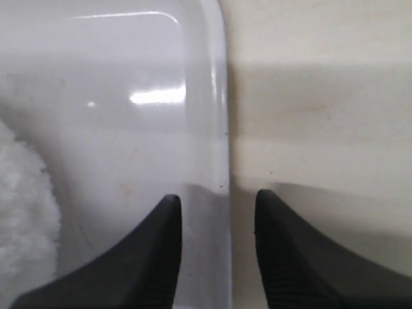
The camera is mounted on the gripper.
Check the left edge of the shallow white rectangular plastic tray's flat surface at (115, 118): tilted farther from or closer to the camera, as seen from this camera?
Farther from the camera.
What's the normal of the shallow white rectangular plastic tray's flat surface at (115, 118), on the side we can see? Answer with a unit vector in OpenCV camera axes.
[-0.24, 0.17, -0.95]
